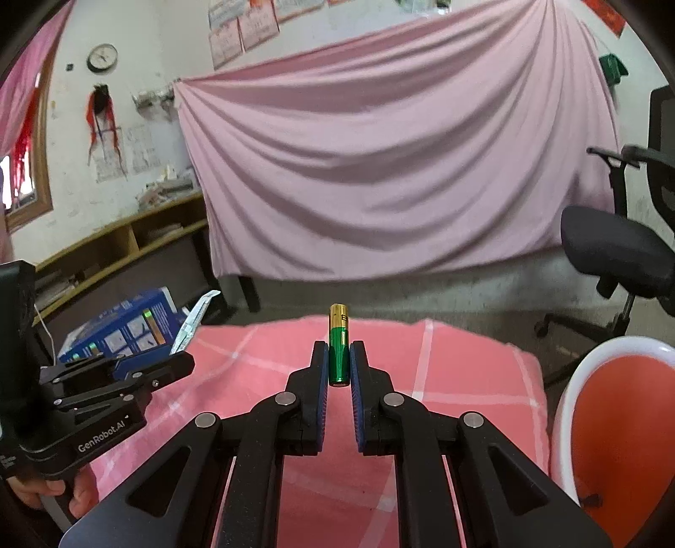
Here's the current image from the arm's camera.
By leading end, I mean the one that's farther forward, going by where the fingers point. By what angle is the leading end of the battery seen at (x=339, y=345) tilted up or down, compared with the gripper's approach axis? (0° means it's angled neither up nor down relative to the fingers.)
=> Up by 27°
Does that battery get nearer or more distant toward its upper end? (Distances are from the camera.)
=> More distant
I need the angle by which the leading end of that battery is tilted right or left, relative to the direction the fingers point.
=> Left by 1°
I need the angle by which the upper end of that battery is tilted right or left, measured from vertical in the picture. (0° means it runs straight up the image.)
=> Left by 1°
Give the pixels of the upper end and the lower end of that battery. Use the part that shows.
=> (x=337, y=303) and (x=340, y=387)
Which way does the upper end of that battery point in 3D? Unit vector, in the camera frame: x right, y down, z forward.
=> [-0.02, -0.65, 0.76]
